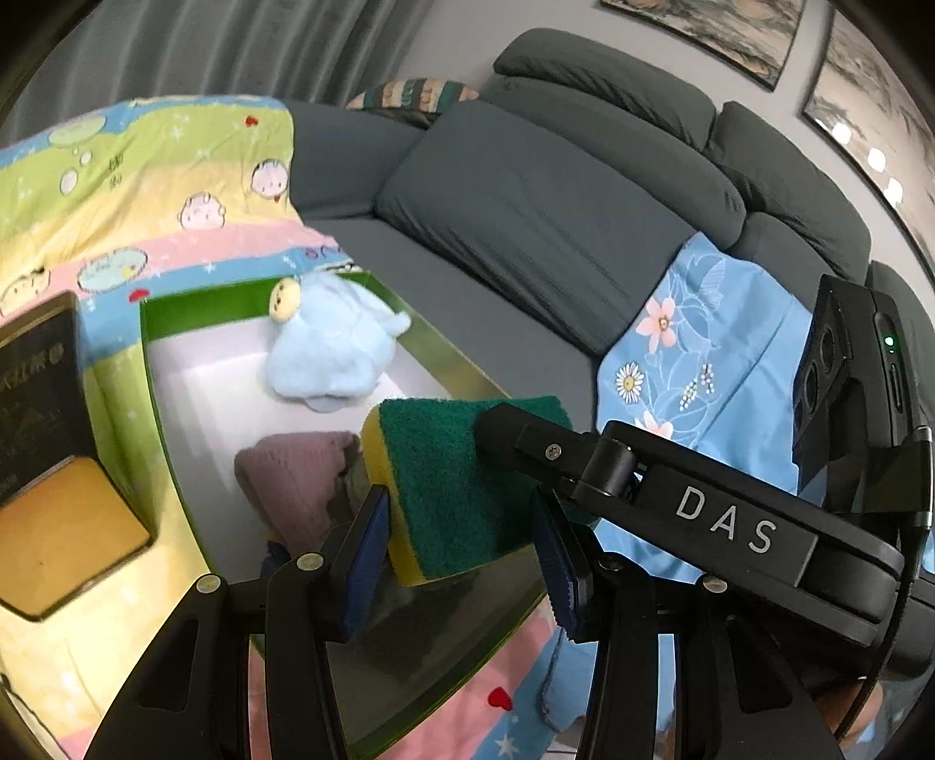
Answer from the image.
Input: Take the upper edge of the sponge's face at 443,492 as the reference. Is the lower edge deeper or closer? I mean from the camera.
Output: Closer
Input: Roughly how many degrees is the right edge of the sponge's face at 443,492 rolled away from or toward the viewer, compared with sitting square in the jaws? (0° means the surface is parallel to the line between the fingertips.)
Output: 25 degrees away
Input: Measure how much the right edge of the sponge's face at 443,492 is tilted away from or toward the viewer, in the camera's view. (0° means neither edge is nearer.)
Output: 23 degrees away
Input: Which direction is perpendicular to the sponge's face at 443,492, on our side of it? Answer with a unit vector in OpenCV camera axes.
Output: [0.44, -0.41, -0.80]
